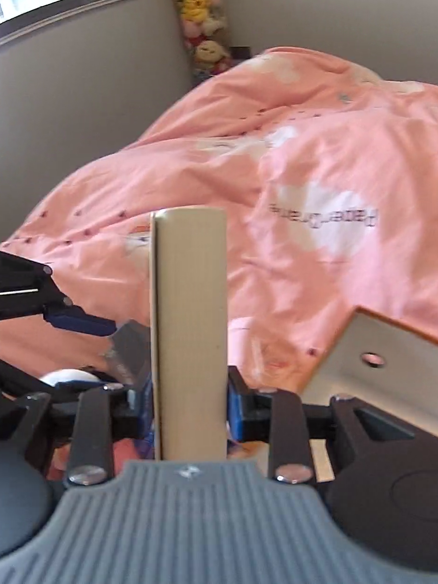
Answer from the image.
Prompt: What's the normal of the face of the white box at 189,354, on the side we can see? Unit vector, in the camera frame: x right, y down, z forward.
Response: [0.09, 0.03, -1.00]

